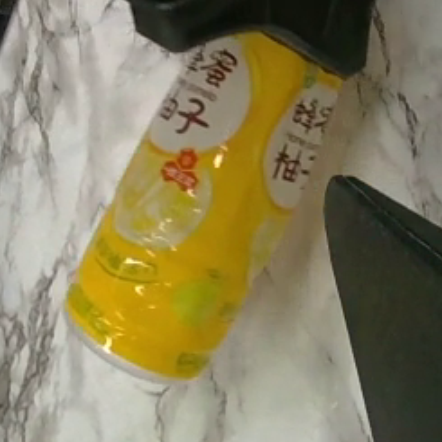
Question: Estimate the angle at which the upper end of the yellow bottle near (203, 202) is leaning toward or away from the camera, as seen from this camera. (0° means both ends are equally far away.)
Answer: 0 degrees

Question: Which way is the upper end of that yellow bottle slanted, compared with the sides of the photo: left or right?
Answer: Right

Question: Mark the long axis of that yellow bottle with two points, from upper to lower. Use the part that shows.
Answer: (278, 42) and (125, 368)

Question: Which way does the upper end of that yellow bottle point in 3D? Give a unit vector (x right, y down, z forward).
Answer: [0.43, -0.90, -0.01]

